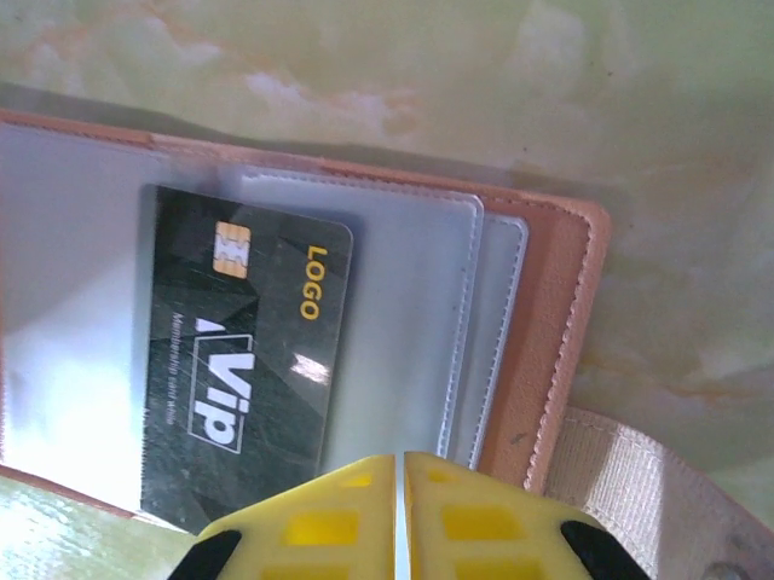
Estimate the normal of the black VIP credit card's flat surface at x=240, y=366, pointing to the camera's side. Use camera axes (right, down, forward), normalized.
(-0.24, 0.14, -0.96)

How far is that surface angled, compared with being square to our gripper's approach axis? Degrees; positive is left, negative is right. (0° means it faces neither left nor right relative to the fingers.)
14

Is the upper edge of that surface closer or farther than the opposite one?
closer

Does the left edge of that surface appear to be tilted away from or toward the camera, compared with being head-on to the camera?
away

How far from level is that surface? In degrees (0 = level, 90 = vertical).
3°

